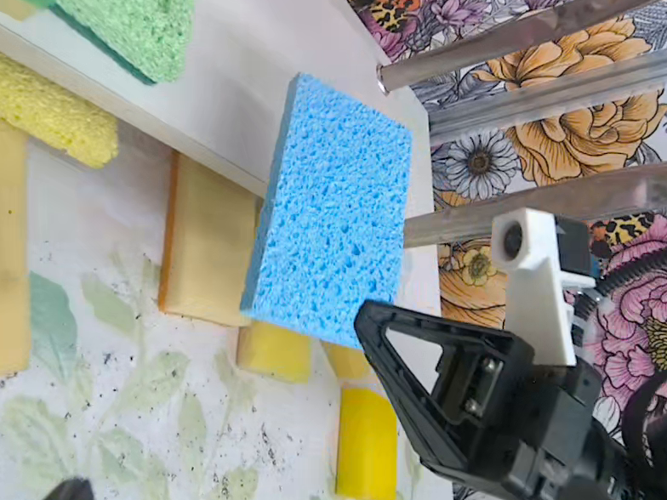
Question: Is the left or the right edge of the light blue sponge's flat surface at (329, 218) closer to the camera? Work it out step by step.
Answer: Normal (right, down, forward): [0.50, -0.17, -0.85]
Result: Left

